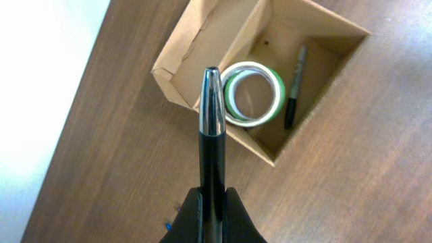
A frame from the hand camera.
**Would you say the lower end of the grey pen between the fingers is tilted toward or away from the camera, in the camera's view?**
away from the camera

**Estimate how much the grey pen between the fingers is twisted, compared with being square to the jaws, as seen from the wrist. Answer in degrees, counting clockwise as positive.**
0

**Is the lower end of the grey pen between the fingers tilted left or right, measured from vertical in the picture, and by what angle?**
0°

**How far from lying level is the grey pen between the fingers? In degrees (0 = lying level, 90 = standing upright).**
10°

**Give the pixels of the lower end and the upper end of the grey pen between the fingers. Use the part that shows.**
(211,242) and (212,67)

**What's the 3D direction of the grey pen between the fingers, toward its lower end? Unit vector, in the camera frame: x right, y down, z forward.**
x=-0.01, y=0.97, z=0.23

